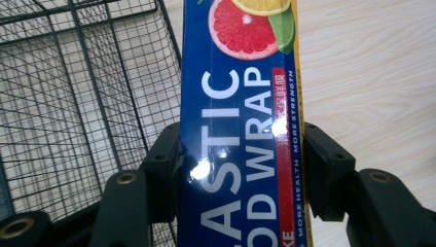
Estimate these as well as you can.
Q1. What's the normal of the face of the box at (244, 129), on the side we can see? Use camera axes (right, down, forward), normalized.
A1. [-0.07, -0.19, -0.98]

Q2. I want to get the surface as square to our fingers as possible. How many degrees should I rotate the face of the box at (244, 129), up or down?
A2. turn it 28 deg down

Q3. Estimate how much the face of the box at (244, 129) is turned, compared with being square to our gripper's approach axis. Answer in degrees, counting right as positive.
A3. -4

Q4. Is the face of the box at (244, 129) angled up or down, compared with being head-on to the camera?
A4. up

